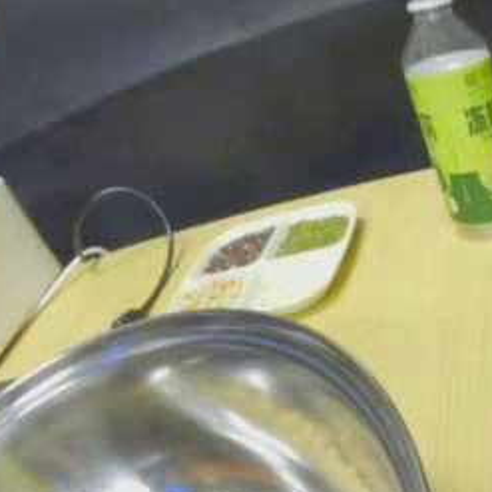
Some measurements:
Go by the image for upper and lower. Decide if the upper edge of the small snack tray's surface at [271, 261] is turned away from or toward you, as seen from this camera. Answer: away
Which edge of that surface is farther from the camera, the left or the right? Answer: left
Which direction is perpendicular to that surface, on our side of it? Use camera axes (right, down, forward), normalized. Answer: (-0.45, -0.79, -0.41)
